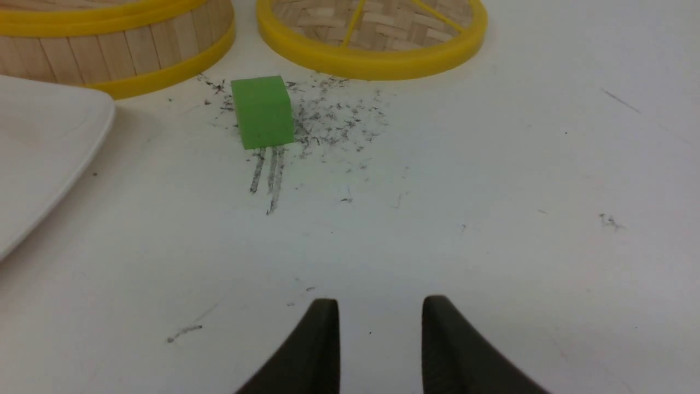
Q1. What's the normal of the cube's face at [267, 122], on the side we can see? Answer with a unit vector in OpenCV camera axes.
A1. (0.25, 0.65, -0.72)

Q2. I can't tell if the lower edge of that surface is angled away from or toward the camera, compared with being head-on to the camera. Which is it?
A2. Away

